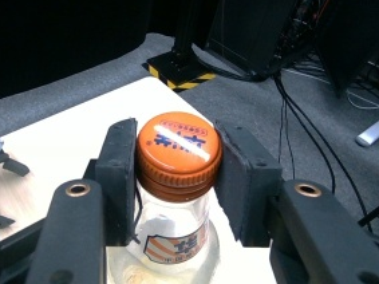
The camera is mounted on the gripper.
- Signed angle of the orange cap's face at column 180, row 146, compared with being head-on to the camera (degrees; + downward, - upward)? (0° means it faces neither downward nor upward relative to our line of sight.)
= -43
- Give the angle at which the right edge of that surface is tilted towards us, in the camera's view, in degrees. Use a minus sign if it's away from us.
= -6
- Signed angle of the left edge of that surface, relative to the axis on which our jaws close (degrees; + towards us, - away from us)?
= 0
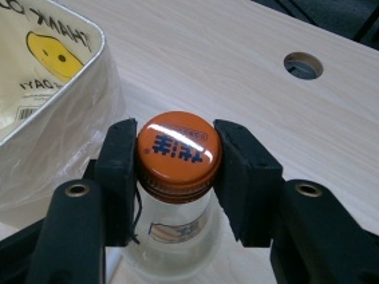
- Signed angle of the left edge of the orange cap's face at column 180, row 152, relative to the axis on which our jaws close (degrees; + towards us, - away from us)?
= 0
